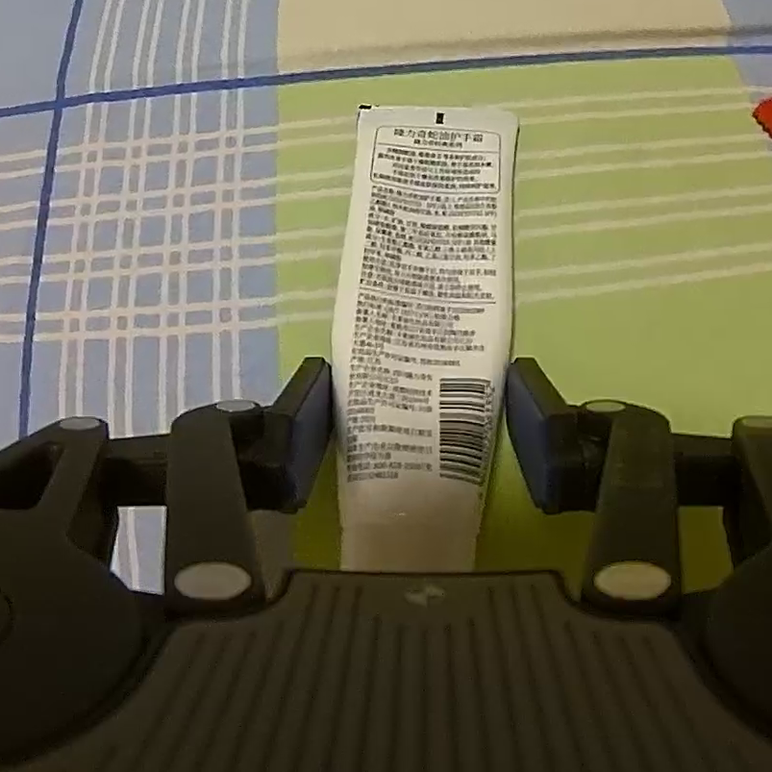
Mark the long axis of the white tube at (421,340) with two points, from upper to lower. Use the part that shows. (432,105) and (410,574)
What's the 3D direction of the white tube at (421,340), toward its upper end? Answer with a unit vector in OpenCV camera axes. [0.06, -0.97, 0.23]
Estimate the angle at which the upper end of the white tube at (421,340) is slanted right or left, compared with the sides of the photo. 3 degrees right
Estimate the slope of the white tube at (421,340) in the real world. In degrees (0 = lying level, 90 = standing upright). 4 degrees
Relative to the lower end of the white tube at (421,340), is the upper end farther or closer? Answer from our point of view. farther
